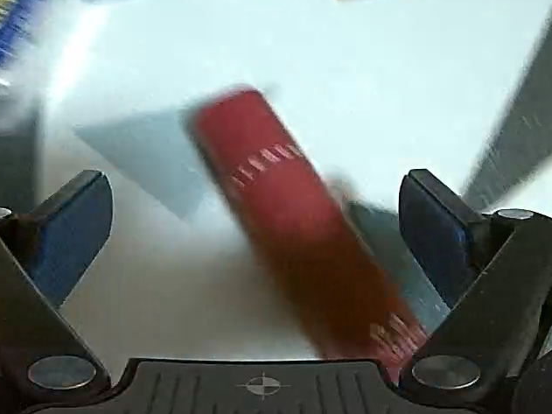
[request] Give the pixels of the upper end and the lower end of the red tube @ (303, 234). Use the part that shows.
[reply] (215, 94) and (392, 370)
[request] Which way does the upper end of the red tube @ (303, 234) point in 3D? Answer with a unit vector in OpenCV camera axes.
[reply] (-0.48, -0.78, 0.40)
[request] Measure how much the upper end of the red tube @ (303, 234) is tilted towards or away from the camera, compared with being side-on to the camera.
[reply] away from the camera by 22°
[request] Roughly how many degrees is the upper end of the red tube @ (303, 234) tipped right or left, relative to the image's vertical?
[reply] left by 33°
